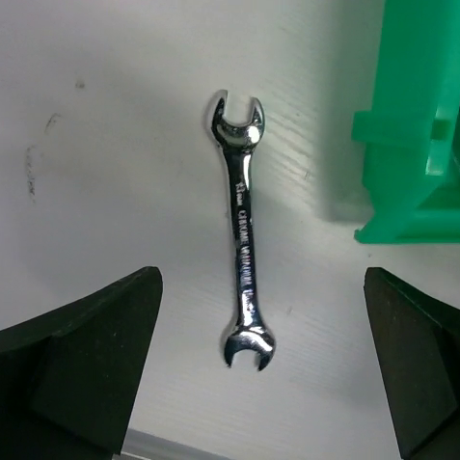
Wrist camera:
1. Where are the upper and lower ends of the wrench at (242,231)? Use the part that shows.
(234,90) and (252,370)
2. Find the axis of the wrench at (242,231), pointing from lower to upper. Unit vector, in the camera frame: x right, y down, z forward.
x=-0.07, y=-0.96, z=-0.26
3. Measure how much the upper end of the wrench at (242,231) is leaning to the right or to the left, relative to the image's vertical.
4 deg to the left
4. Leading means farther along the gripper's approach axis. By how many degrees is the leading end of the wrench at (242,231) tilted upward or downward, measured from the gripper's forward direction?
55 deg upward
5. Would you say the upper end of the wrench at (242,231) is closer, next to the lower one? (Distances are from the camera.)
Yes
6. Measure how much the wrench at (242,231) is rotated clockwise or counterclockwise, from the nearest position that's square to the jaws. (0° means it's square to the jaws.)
2 deg counterclockwise
